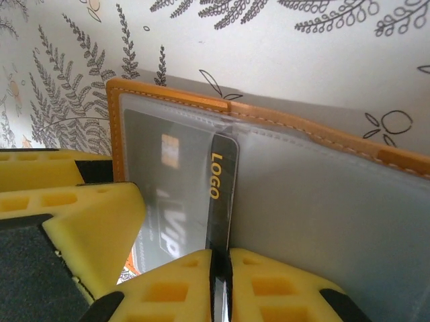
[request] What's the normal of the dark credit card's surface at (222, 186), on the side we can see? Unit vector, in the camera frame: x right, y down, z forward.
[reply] x=-0.56, y=0.23, z=-0.80
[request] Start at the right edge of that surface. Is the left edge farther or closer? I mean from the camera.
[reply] farther
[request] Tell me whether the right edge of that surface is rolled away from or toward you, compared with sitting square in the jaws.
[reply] toward
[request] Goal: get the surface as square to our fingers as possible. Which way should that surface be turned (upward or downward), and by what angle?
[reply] turn it 10 degrees down
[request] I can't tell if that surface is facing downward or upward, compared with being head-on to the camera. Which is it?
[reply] down
